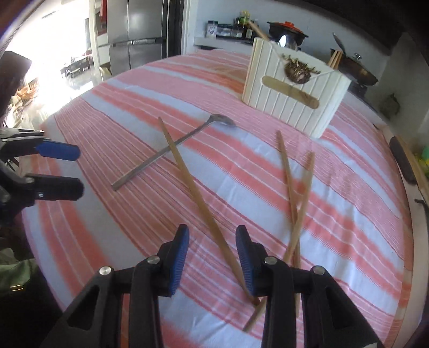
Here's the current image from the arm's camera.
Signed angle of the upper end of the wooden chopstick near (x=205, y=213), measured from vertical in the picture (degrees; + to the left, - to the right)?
27
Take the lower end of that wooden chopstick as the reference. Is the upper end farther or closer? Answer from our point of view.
Farther.
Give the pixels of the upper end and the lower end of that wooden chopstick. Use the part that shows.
(x=159, y=117) and (x=256, y=305)
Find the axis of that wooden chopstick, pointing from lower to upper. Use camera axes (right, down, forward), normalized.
(-0.45, -0.73, 0.51)
